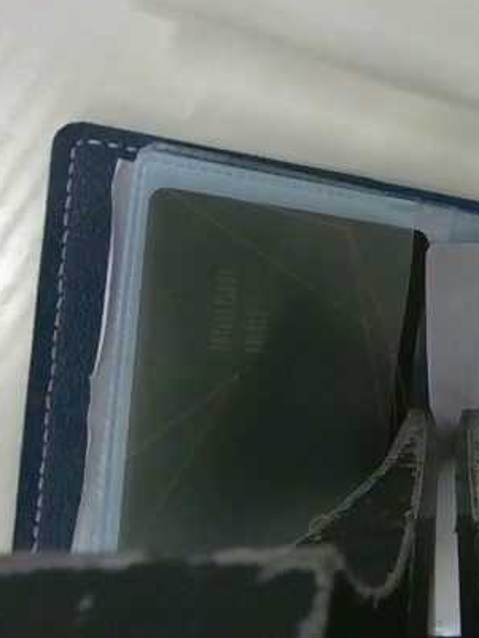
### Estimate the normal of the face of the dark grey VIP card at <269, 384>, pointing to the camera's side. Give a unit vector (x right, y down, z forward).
x=0.08, y=0.07, z=-0.99

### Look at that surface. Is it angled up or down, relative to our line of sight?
down

